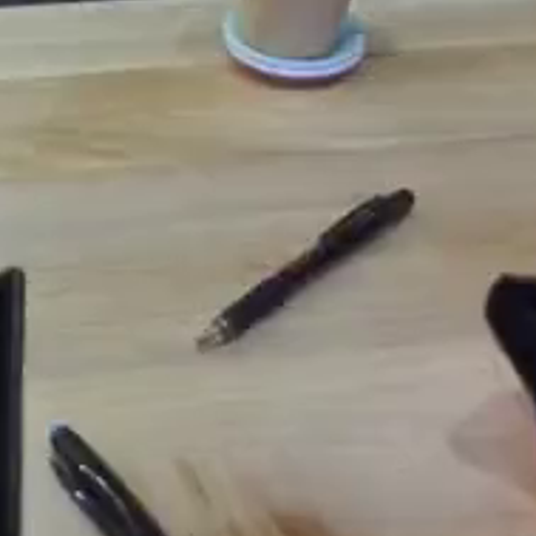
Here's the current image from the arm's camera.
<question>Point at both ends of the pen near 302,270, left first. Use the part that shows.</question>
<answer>200,347 and 409,190</answer>
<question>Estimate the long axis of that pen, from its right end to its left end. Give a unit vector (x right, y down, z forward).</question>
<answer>(-0.62, 0.46, -0.64)</answer>
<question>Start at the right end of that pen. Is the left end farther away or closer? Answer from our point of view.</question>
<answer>Closer</answer>
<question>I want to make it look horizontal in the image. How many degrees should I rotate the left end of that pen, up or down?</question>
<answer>Turn it up by 37 degrees</answer>
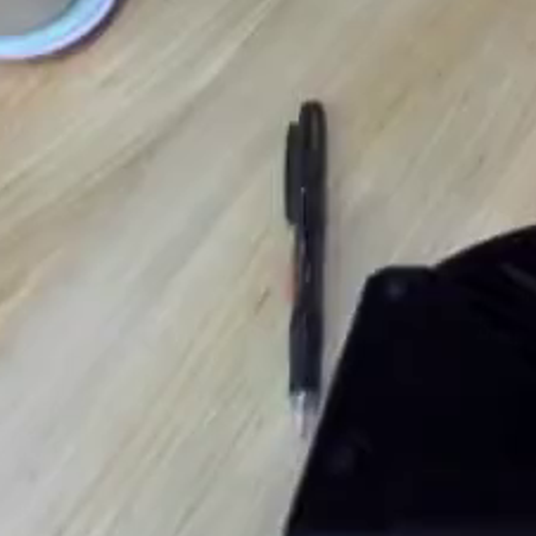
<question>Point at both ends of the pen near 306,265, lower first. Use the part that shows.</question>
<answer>306,434 and 307,102</answer>
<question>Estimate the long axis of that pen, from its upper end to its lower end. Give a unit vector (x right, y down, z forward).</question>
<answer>(0.00, 0.95, -0.31)</answer>
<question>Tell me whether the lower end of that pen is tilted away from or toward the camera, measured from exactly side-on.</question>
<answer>Toward</answer>
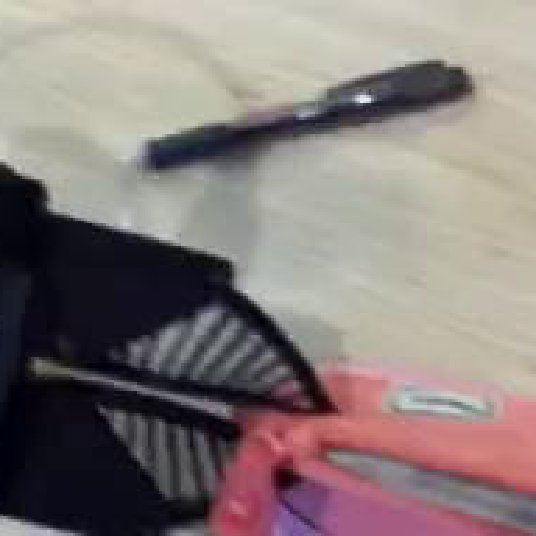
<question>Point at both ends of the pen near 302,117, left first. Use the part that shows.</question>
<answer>141,161 and 470,72</answer>
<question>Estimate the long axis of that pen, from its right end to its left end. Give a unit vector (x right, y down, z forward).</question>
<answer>(-0.96, 0.22, 0.18)</answer>
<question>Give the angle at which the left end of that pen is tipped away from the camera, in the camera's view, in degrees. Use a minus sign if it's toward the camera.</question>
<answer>7</answer>
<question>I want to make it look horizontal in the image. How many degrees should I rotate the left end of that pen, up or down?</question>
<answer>Turn it up by 15 degrees</answer>
